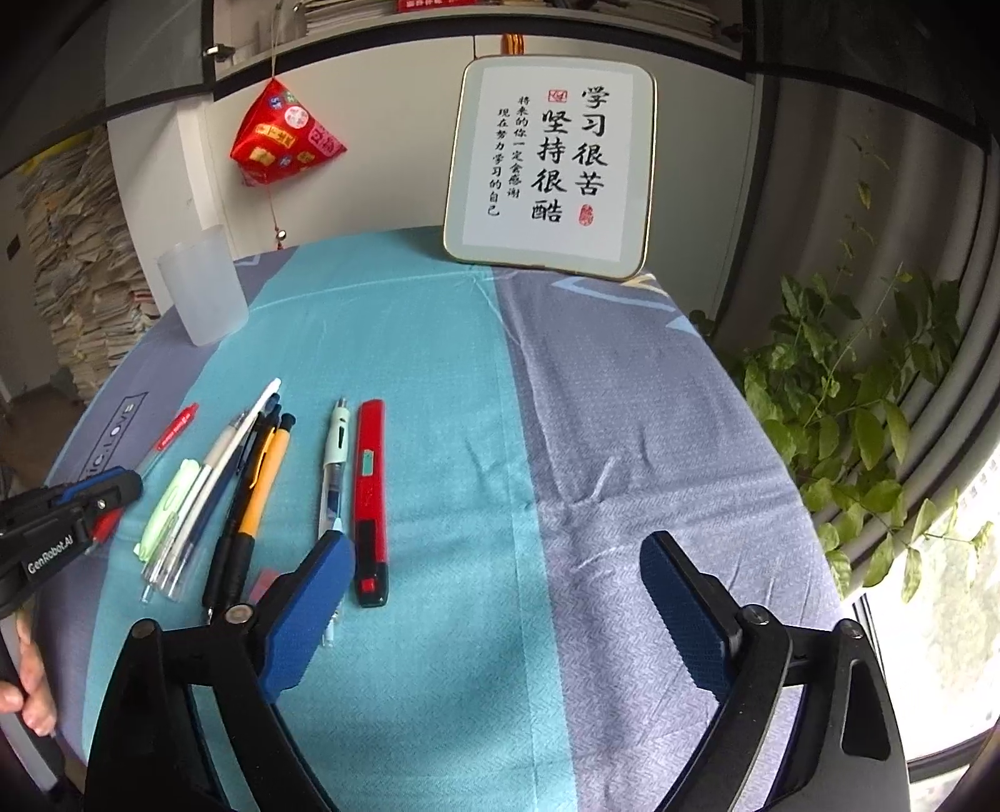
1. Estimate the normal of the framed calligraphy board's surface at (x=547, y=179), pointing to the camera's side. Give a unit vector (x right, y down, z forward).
x=-0.24, y=0.29, z=-0.93
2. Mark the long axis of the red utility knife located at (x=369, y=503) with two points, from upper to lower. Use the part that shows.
(x=370, y=398) and (x=374, y=607)
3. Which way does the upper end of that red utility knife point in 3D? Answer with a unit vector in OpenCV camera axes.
x=-0.23, y=-0.64, z=0.74
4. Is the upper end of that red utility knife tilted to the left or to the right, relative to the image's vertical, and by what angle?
1° left
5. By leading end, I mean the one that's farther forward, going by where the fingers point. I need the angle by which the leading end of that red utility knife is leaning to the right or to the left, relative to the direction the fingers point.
15° left
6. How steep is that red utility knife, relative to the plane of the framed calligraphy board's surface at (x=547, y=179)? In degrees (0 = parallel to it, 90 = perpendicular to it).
54°
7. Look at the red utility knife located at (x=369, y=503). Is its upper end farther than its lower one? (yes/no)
yes
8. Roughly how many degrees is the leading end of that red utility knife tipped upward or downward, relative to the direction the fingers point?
29° up
